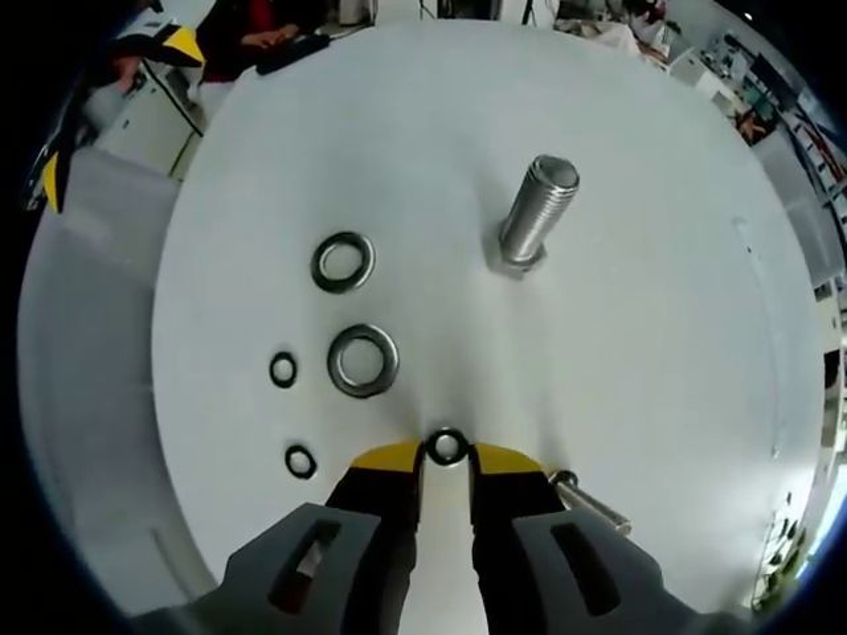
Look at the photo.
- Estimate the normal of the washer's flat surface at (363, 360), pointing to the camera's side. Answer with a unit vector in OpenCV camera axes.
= x=-0.04, y=-0.24, z=-0.97
